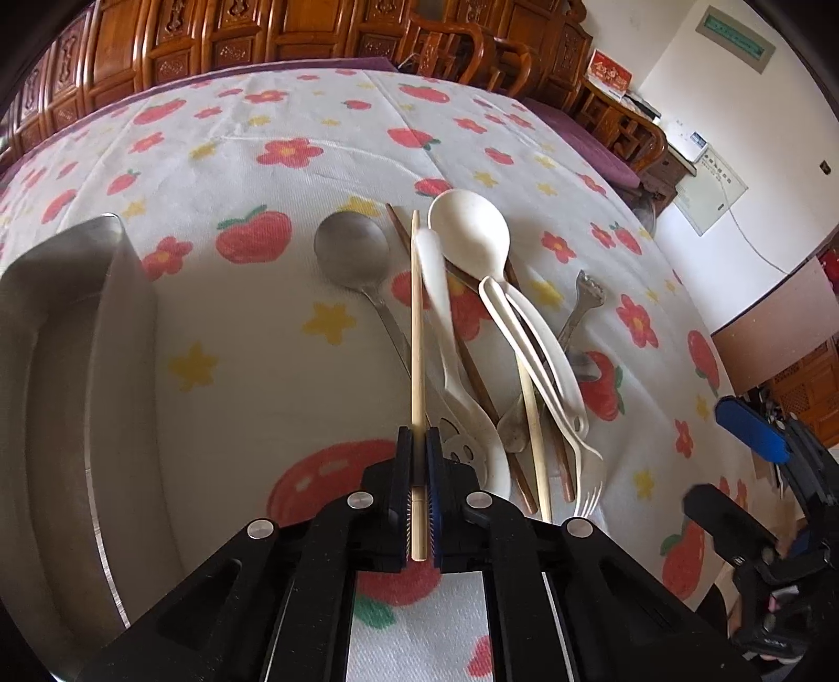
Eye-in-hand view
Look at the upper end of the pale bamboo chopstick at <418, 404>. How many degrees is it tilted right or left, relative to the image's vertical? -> 1 degree left
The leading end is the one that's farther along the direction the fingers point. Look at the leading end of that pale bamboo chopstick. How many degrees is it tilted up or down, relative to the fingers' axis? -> 41 degrees up
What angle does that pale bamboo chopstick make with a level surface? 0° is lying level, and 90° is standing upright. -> 7 degrees
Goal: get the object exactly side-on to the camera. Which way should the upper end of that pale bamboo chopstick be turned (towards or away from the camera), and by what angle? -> turn it 33 degrees towards the camera
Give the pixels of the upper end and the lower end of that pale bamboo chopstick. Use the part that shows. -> <416, 247> and <420, 561>
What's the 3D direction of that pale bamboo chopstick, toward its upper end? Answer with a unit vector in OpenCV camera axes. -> (-0.02, -0.80, 0.59)
